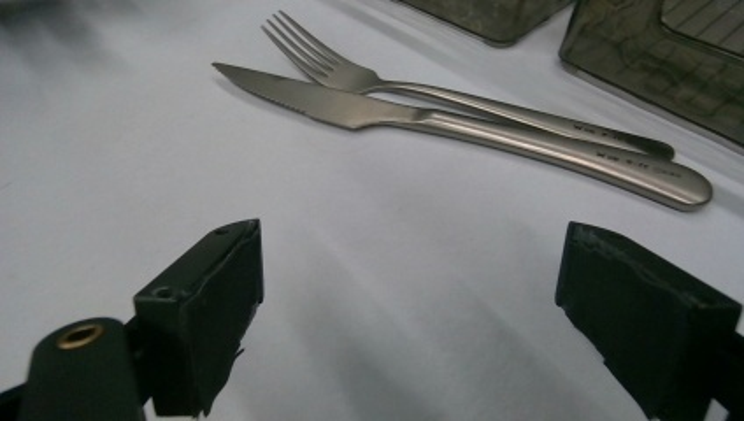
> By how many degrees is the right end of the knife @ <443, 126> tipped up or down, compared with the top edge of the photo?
down by 12 degrees
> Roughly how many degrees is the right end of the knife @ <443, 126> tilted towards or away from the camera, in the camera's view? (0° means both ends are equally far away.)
towards by 16 degrees
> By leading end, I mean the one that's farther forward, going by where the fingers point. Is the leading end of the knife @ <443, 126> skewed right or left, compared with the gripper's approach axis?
left
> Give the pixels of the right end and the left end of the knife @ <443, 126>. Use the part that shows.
<716, 186> and <211, 76>
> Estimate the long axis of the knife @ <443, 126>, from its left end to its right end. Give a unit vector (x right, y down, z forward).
[0.91, 0.28, -0.31]
